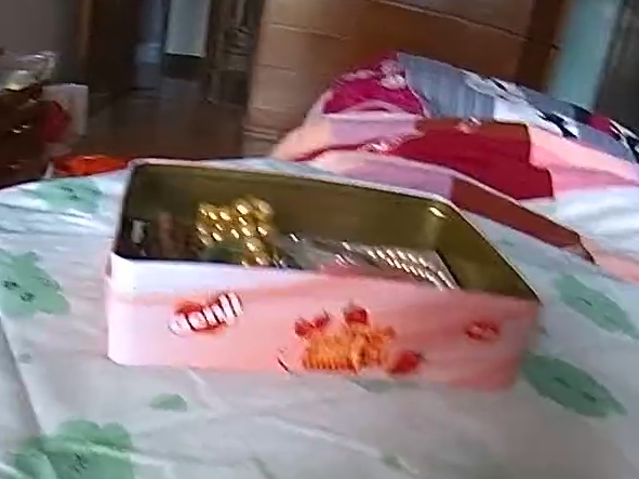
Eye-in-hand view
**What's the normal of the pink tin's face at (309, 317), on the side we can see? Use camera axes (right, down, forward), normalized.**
(0.20, 0.34, -0.92)

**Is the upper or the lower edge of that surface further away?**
Lower

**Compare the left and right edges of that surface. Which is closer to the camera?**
Left

